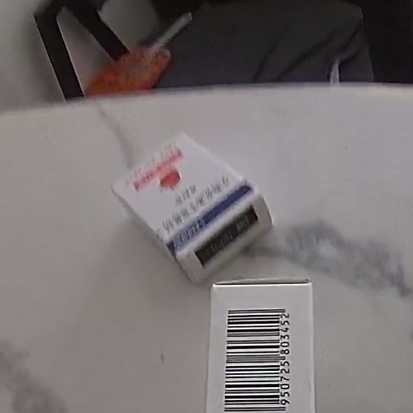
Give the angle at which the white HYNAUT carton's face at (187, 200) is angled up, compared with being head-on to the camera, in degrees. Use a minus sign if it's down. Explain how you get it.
Normal (right, down, forward): x=-0.31, y=-0.61, z=-0.72
Result: 41
